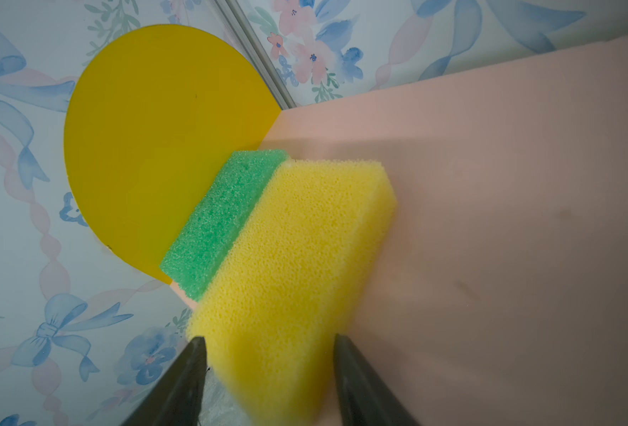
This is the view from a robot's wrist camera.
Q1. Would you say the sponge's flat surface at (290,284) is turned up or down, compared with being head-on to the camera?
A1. up

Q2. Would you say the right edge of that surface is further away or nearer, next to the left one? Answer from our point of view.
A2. nearer

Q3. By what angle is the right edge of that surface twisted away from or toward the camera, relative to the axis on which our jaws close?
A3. toward by 31 degrees

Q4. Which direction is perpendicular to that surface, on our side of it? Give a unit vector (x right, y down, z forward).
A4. x=-0.38, y=-0.51, z=-0.77

